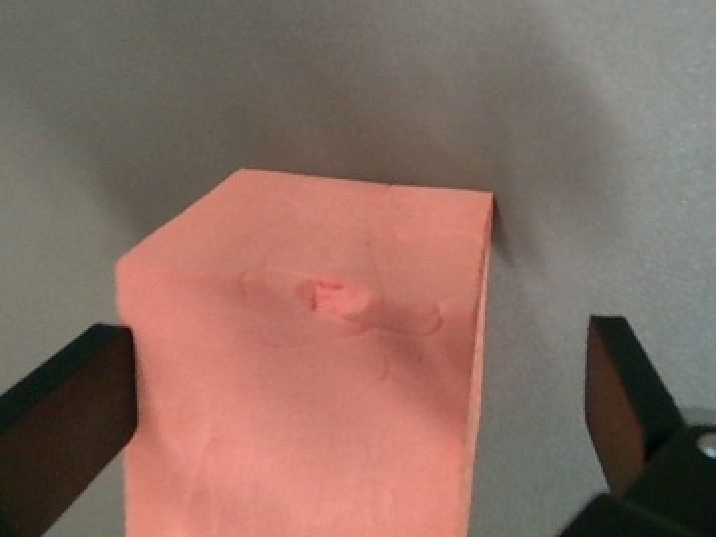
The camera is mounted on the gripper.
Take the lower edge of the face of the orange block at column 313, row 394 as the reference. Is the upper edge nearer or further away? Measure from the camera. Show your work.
Normal (right, down, forward): [-0.25, 0.38, -0.89]
Result: Nearer.
